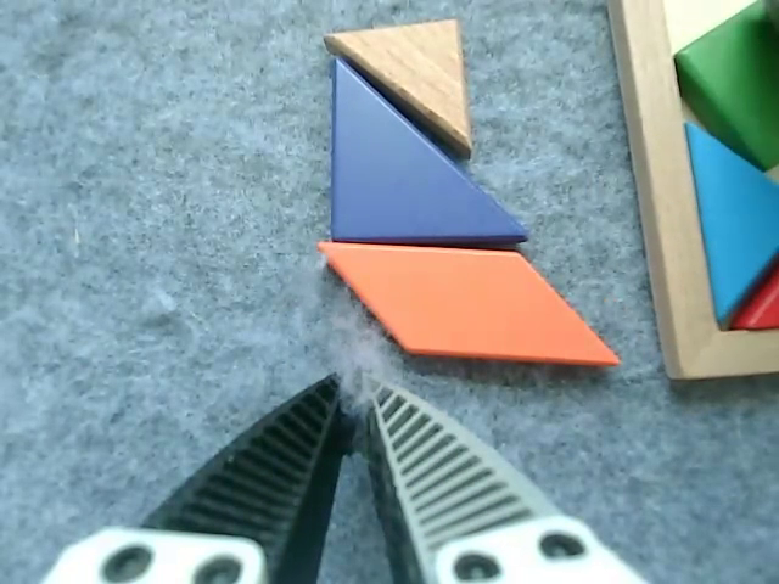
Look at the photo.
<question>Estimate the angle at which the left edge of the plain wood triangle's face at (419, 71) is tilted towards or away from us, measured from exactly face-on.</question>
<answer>Away by 1°.</answer>
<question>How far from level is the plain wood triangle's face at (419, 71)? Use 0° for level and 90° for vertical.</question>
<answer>1°.</answer>
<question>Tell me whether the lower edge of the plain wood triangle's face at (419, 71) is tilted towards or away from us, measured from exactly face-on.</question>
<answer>Towards.</answer>
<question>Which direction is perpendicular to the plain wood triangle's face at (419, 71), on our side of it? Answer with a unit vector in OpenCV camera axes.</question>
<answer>(-0.06, -0.14, -0.99)</answer>
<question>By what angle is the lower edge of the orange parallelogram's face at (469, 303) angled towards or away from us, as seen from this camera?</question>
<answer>Towards by 7°.</answer>
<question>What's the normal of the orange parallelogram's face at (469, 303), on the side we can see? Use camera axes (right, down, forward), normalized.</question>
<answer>(-0.05, -0.14, -0.99)</answer>
